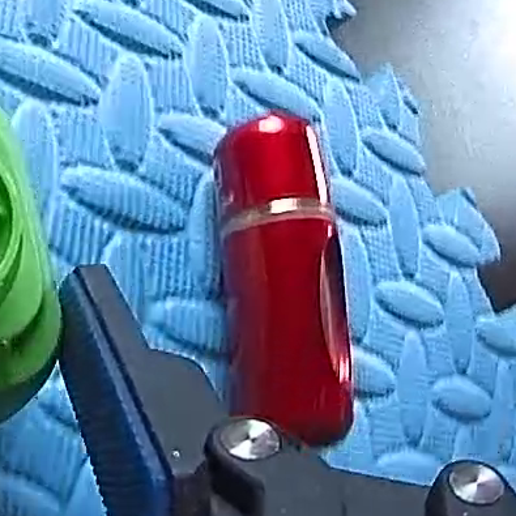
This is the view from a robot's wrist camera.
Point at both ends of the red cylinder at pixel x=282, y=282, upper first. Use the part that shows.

x=264, y=114 and x=289, y=451

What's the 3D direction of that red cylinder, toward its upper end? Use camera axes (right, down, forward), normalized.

x=-0.10, y=-0.97, z=0.22

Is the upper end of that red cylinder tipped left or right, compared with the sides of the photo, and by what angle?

left by 4°

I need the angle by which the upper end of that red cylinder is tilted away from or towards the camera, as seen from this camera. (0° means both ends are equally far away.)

away by 11°

